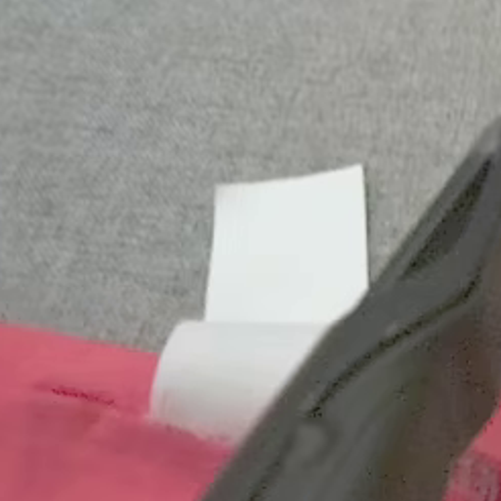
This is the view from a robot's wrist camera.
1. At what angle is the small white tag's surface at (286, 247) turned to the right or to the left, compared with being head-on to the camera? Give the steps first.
Normal (right, down, forward): x=-0.23, y=-0.58, z=-0.78
Result: Left by 15 degrees.
